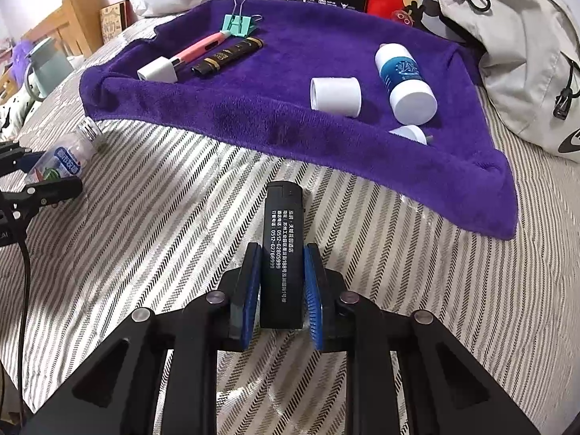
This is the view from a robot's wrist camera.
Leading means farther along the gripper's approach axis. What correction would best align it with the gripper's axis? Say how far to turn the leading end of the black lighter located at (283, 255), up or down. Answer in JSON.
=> {"turn": "down", "degrees": 47}
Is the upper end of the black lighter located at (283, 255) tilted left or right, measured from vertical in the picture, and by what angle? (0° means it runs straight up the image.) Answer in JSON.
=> {"direction": "right", "degrees": 2}
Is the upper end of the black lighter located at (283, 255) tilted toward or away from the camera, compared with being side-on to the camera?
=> Away
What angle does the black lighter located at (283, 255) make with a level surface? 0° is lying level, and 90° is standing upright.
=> 3°
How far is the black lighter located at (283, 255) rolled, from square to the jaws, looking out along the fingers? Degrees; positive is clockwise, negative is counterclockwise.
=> 3
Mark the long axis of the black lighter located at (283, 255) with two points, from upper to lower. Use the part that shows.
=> (286, 181) and (279, 328)
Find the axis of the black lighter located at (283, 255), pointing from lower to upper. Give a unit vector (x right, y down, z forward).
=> (0.03, -0.93, 0.35)
